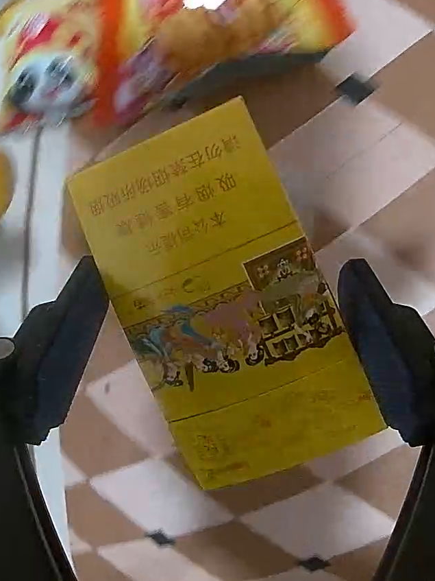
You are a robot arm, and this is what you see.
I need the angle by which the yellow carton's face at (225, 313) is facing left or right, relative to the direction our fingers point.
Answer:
left by 7°
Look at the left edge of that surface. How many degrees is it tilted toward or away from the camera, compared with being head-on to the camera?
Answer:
away by 6°
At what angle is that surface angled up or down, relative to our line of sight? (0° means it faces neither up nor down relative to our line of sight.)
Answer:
down by 8°
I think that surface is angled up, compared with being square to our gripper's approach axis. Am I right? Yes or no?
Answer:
yes
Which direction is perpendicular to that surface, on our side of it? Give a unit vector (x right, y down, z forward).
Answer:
(-0.11, 0.09, -0.99)
